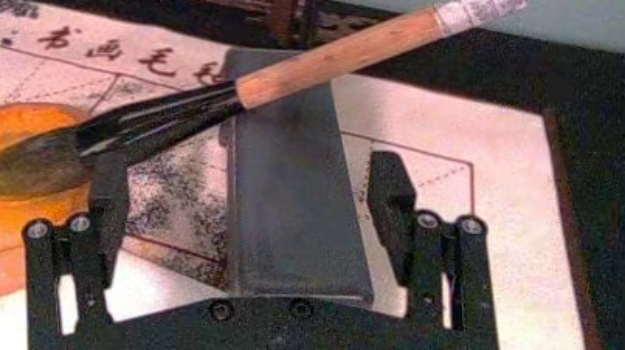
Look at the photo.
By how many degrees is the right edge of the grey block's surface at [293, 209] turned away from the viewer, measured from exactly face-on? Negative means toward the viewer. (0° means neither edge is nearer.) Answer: 5
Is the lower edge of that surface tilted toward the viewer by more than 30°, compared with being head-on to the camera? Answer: yes
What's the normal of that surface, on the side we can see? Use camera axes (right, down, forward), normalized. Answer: [0.09, -0.70, -0.71]
